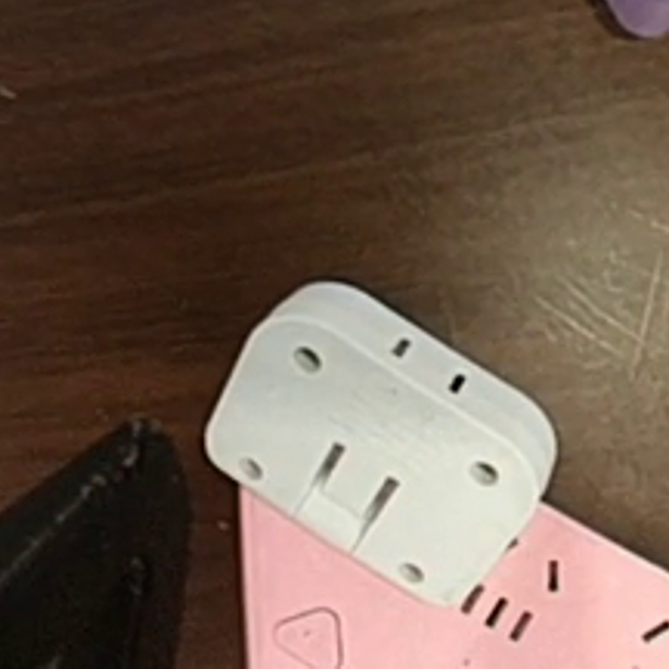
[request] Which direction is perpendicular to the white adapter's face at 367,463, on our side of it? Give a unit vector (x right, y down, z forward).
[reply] (-0.42, 0.47, -0.77)
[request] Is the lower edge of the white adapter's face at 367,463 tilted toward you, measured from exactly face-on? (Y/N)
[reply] N
